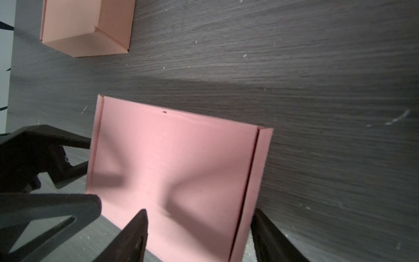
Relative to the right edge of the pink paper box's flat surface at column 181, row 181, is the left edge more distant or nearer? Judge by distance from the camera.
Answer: More distant
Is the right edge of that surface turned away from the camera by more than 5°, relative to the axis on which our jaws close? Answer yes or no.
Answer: No
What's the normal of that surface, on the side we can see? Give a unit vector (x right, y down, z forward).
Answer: [-0.39, -0.04, -0.92]
